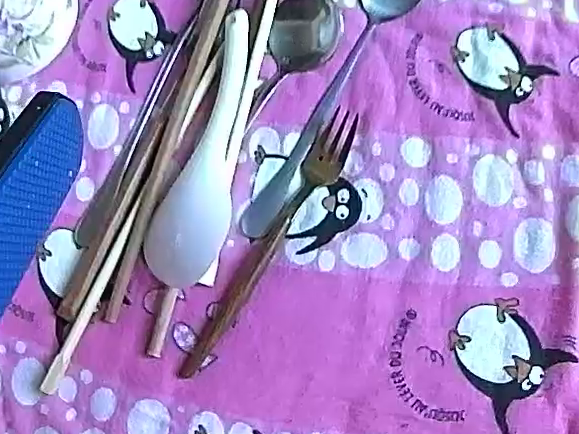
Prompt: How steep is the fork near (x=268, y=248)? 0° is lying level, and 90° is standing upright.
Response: 2°

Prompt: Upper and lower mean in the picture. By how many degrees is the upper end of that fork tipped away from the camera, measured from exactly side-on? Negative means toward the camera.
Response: 8

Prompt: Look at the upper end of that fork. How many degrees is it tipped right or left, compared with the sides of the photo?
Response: right by 33°

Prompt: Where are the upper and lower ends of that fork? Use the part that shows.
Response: (x=353, y=113) and (x=180, y=377)

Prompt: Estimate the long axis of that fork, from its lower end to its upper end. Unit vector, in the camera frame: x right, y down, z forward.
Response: (0.52, -0.84, 0.19)

